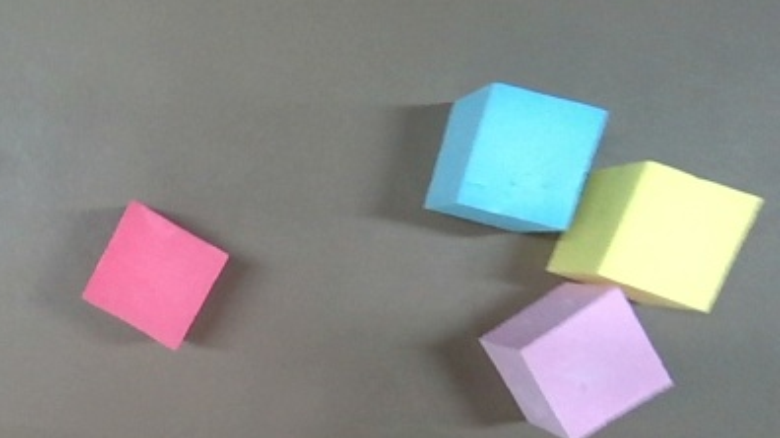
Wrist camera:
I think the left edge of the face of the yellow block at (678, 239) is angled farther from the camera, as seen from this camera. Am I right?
No

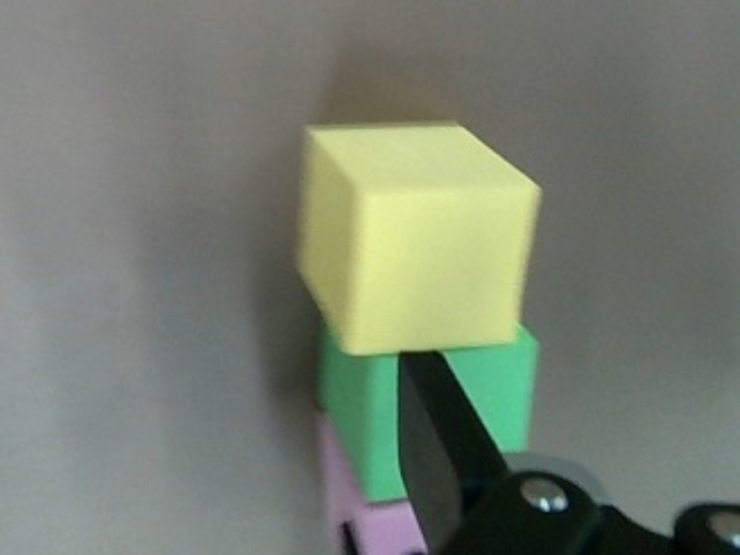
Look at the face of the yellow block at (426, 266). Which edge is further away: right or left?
Right

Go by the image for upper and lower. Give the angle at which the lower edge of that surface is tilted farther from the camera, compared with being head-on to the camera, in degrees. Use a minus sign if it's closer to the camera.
29

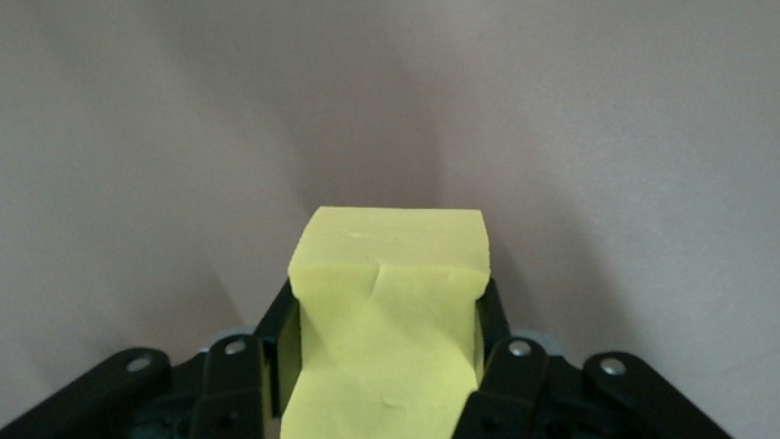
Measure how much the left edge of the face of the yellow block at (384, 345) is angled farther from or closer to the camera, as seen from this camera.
6° farther

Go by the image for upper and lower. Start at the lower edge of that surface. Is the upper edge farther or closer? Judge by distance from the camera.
Closer

